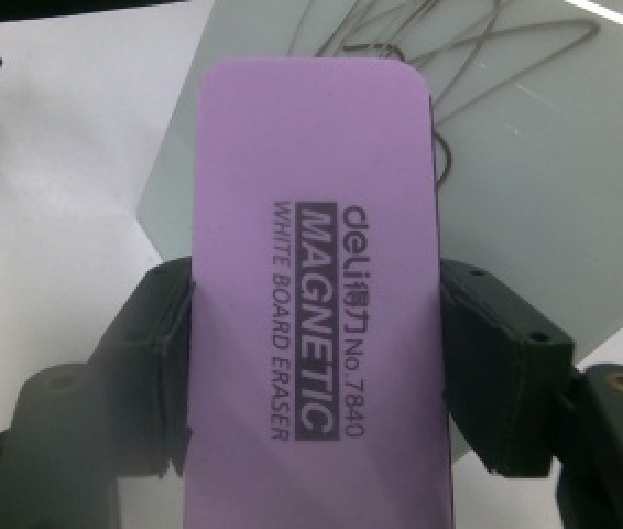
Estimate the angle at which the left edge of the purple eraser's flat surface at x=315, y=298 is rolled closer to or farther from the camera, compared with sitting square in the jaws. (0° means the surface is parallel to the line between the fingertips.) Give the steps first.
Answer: Normal (right, down, forward): [0.06, -0.13, -0.99]
Line between the fingertips: [1.00, 0.01, 0.09]
Result: farther from the camera by 2 degrees
